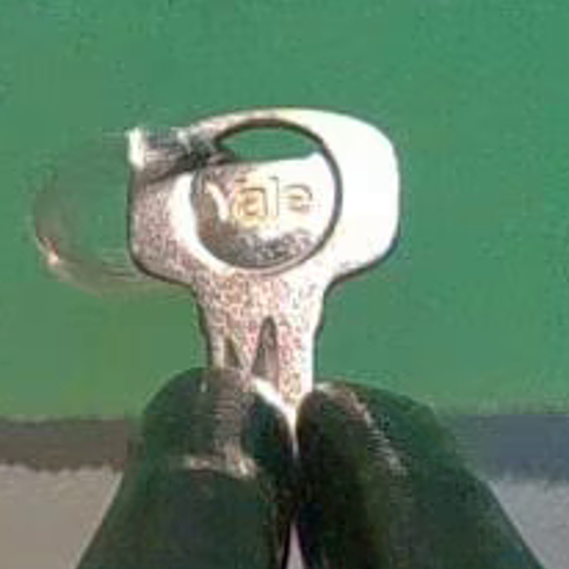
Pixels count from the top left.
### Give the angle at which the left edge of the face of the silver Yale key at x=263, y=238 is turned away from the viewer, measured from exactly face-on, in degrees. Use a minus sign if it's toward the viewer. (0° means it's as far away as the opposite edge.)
0

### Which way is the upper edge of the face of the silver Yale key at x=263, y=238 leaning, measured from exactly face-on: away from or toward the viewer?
away from the viewer

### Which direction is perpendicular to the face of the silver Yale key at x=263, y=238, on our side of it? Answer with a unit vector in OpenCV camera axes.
x=0.02, y=-0.53, z=-0.85

